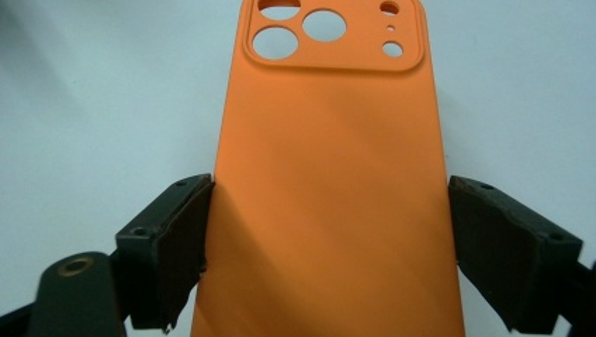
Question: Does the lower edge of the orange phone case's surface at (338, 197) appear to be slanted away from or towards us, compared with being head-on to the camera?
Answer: towards

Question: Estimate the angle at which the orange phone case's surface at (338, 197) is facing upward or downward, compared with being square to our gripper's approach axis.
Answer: 37 deg up

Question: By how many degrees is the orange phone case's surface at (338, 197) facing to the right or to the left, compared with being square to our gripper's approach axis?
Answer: 2 deg left

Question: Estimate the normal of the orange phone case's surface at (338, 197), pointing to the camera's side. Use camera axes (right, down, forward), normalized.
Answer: x=-0.02, y=-0.32, z=-0.95

